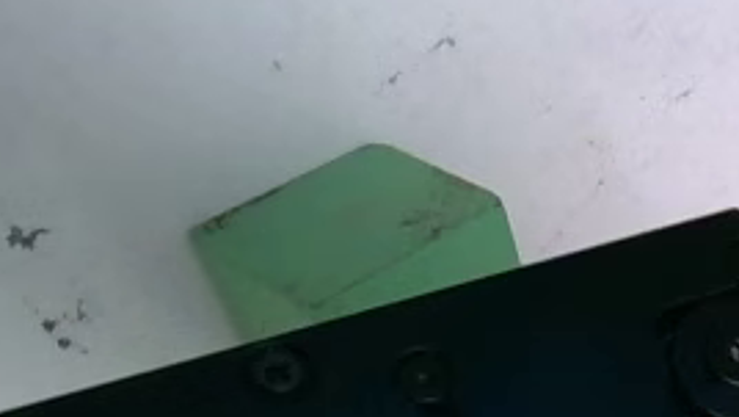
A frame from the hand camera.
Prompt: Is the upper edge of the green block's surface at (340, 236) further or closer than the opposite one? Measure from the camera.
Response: further

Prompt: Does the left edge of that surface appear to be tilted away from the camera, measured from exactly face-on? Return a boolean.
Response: true

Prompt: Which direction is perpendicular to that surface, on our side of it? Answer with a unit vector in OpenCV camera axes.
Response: [-0.30, -0.83, -0.47]

